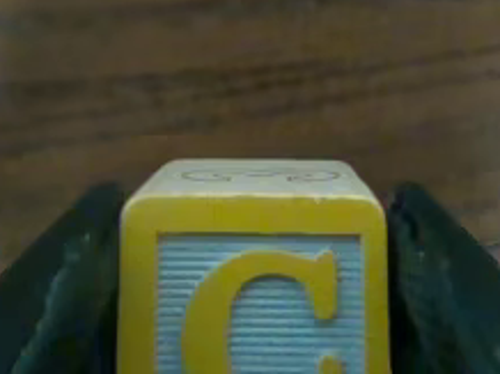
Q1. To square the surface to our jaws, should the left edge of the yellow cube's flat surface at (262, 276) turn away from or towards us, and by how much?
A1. Turn it 1 deg towards us

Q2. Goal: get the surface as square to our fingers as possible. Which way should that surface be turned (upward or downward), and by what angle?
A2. Turn it 35 deg downward

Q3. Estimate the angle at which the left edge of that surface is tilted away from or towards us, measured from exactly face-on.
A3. 1 deg towards us

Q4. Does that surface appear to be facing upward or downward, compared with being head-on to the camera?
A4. Downward

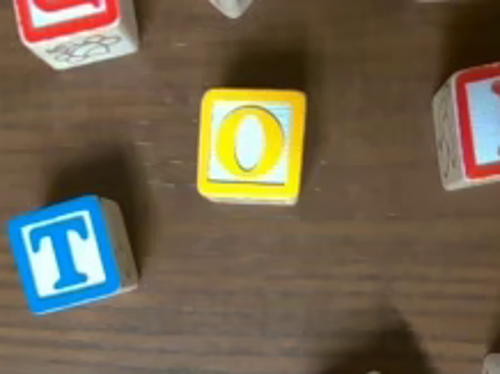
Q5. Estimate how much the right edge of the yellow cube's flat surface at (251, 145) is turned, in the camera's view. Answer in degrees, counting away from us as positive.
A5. -3

